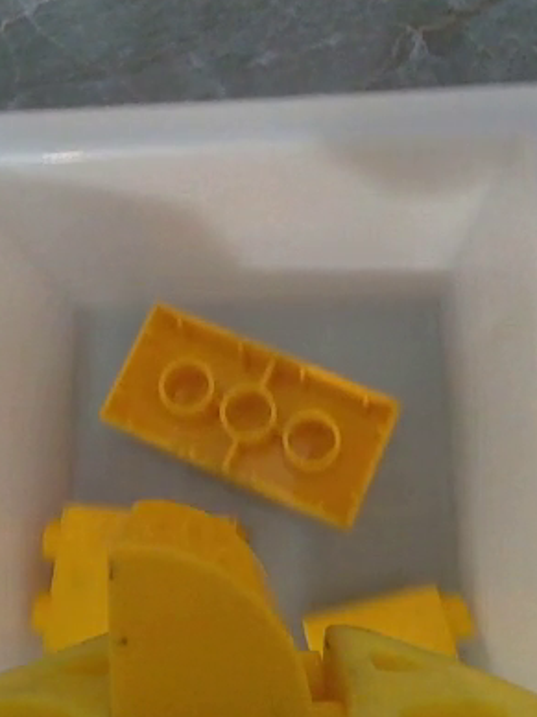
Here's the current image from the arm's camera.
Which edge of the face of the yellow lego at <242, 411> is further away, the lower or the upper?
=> upper
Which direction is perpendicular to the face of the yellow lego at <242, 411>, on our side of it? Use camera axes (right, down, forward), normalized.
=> (-0.01, -0.23, -0.97)
